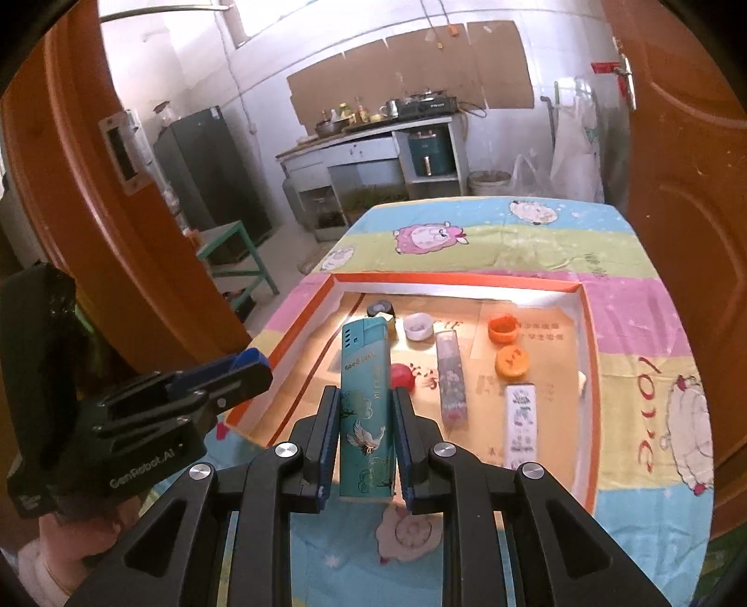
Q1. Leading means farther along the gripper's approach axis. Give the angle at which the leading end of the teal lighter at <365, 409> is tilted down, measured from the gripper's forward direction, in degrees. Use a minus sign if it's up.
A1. -45

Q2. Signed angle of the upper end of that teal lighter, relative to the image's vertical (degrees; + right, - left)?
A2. -1

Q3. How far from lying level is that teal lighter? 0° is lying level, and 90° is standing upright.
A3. 18°

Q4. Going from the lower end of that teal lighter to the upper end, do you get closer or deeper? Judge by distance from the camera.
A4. Deeper

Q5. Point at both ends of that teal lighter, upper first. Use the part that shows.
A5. <364, 314> and <367, 502>

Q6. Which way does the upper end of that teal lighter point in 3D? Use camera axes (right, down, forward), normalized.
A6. [-0.03, -0.83, 0.55]

